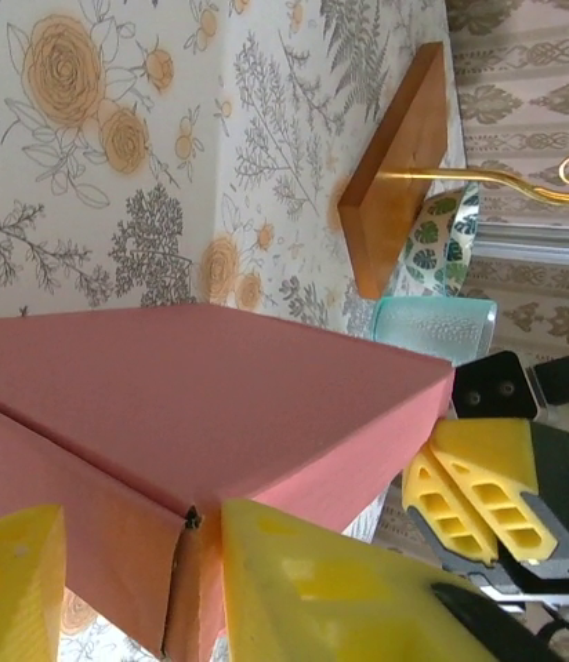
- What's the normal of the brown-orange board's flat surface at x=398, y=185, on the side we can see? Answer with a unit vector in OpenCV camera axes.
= (0.88, 0.21, -0.42)
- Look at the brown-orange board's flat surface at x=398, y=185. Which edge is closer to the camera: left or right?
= the left edge
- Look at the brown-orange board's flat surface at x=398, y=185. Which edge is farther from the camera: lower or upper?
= the lower edge
